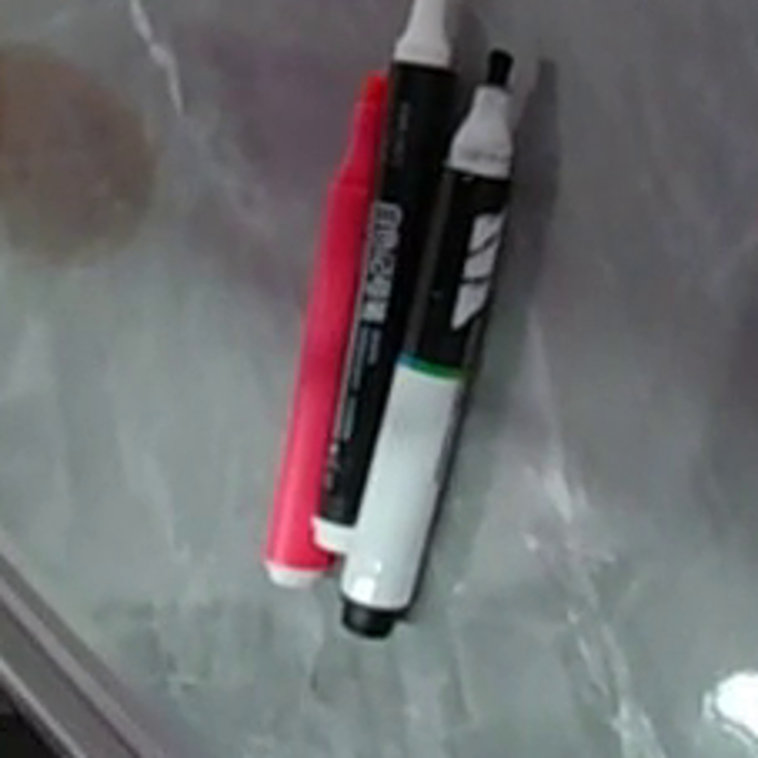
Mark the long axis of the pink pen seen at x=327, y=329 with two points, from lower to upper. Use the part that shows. x=278, y=584 and x=373, y=73
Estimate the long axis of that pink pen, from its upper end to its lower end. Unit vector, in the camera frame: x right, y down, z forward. (-0.19, 0.97, 0.16)
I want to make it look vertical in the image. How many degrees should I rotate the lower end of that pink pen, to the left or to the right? turn it right by 11°
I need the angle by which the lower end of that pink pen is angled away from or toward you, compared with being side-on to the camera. away by 8°
